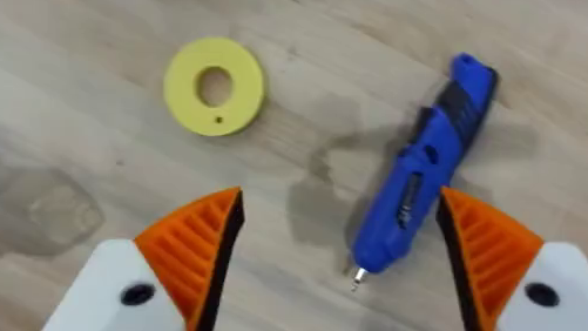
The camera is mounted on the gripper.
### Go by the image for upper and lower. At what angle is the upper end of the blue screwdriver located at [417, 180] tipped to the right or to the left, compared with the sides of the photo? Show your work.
Ends: upper [488, 64]; lower [350, 289]
Result: To the right by 32°

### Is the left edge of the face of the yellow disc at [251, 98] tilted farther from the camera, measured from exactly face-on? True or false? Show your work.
Normal (right, down, forward): (-0.12, 0.06, -0.99)
Result: True

